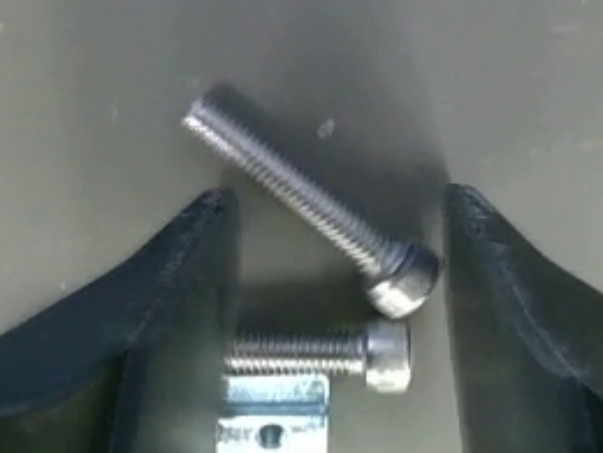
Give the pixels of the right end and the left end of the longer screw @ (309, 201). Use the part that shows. (428, 297) and (192, 106)
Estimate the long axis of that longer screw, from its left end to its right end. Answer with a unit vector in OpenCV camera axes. x=0.76, y=0.61, z=0.23
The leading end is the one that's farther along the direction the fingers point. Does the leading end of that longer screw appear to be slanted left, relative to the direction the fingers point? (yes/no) Yes
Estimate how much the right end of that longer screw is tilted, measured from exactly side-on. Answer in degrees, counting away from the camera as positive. 13
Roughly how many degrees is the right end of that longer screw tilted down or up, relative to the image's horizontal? 39 deg down
